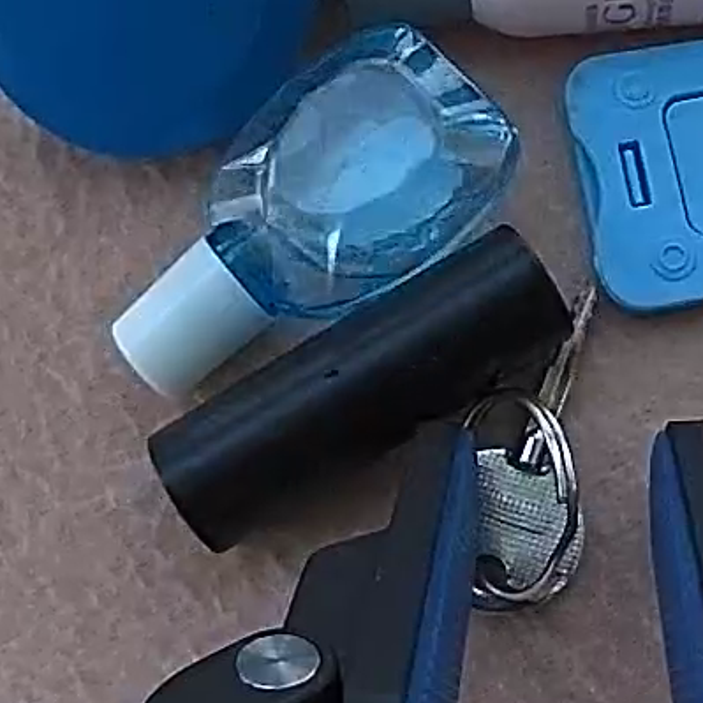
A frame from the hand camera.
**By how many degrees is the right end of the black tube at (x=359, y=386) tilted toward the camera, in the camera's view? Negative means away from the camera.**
4

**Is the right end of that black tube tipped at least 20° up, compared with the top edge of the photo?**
yes

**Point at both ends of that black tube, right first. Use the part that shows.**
(x=549, y=273) and (x=170, y=497)

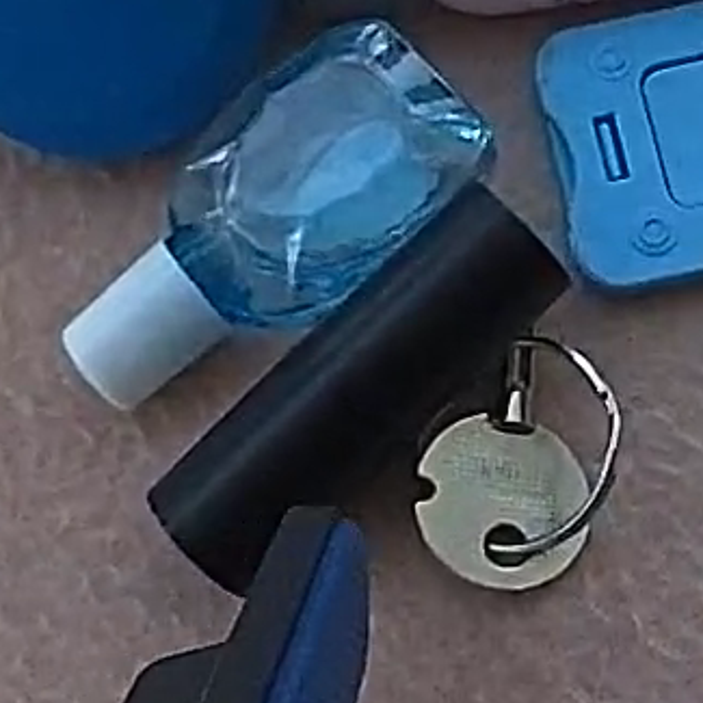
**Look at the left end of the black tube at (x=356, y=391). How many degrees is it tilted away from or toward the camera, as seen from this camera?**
0°

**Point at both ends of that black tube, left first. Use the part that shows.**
(x=176, y=549) and (x=536, y=233)

